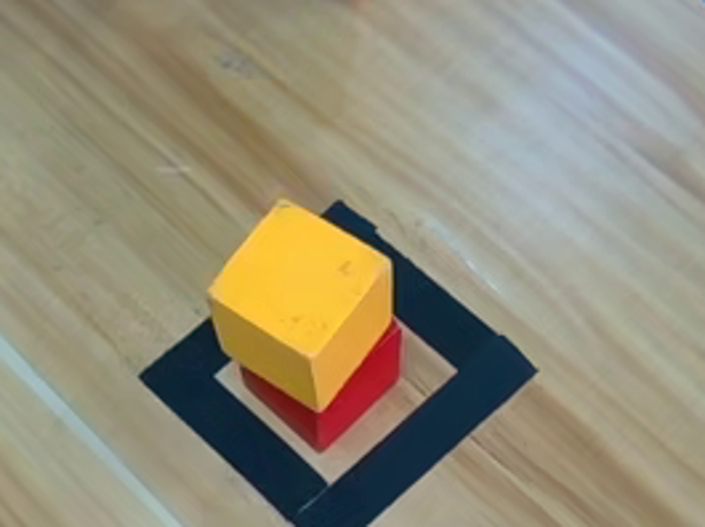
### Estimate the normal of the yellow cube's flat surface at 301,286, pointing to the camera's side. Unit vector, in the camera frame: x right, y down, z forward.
(-0.08, -0.47, -0.88)

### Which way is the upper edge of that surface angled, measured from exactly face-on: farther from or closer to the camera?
farther from the camera

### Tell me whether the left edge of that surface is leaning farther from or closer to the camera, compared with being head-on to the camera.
farther from the camera

